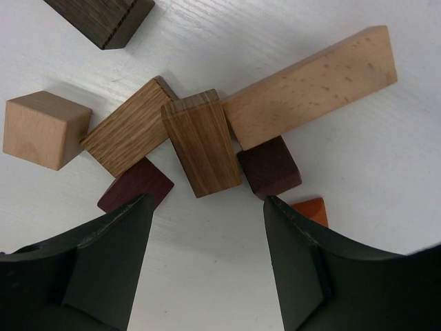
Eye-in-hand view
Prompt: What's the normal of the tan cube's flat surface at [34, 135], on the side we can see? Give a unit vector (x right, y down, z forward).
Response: (0.03, 0.40, -0.92)

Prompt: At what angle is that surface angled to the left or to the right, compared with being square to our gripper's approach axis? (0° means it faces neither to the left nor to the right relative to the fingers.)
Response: 2 deg right

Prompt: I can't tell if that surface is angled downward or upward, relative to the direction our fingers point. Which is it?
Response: up

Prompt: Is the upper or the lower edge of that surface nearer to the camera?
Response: upper

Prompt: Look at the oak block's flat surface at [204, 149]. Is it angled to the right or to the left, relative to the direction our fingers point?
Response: right

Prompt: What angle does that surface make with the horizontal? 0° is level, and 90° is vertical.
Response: 16 deg

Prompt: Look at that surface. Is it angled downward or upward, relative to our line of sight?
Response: down

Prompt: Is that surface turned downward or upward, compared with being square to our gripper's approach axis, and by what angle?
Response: 13 deg up

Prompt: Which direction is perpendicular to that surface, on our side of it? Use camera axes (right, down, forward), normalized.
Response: (0.20, 0.59, -0.78)

